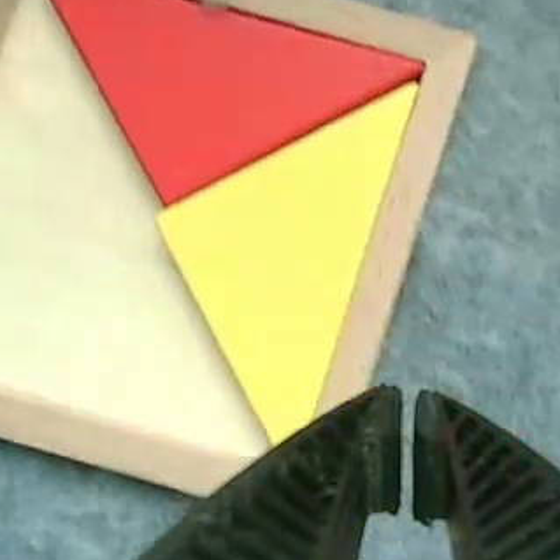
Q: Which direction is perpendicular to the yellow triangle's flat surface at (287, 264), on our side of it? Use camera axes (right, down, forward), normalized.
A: x=-0.19, y=-0.04, z=-0.98
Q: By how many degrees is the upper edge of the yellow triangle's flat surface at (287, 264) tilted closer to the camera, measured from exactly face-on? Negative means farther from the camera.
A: -3
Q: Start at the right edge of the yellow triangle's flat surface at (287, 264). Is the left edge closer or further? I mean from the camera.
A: further
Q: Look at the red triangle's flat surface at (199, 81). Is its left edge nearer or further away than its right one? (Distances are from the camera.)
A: further away
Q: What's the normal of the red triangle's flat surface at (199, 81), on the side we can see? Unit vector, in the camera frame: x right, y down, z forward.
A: x=-0.22, y=-0.06, z=-0.97
